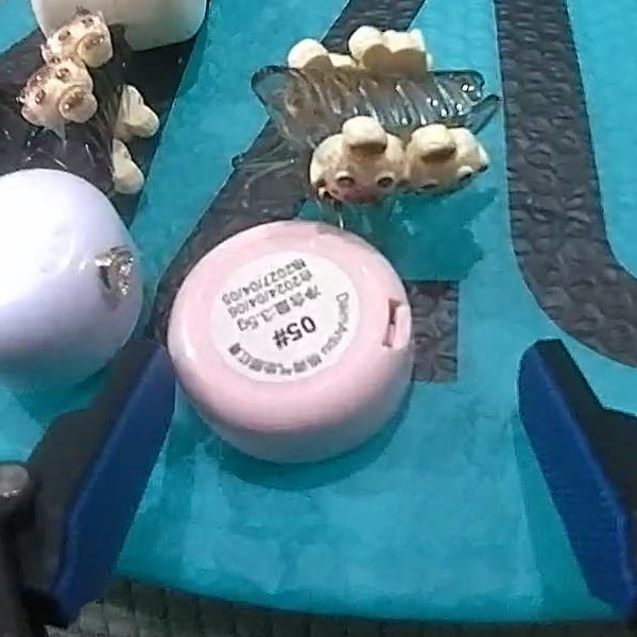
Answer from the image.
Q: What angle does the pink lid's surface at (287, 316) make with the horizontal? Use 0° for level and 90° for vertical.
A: 2°
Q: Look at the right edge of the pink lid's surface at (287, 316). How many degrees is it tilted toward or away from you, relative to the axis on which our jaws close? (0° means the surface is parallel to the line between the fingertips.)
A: toward by 6°
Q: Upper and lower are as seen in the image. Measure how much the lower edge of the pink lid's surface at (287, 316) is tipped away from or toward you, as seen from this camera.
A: toward by 27°
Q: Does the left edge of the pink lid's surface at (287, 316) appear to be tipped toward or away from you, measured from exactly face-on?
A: away
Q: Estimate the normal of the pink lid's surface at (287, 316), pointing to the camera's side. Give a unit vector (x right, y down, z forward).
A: x=-0.14, y=-0.44, z=-0.89
